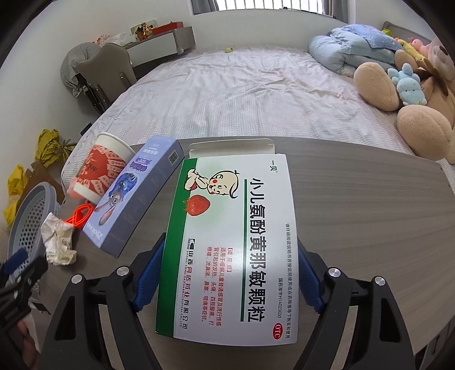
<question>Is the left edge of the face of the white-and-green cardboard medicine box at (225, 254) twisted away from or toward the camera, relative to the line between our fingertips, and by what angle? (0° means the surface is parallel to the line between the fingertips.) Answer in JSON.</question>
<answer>{"direction": "away", "degrees": 7}</answer>
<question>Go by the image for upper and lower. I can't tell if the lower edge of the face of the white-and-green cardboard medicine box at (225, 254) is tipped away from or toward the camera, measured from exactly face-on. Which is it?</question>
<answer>toward</answer>
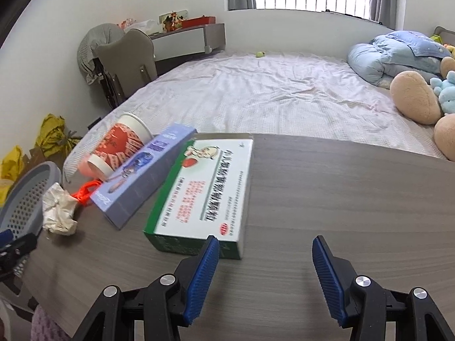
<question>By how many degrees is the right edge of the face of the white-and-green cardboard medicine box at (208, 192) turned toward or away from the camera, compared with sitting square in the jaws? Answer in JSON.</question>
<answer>{"direction": "none", "degrees": 0}</answer>
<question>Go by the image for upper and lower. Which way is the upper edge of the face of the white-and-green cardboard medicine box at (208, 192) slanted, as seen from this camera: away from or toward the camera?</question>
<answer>away</answer>
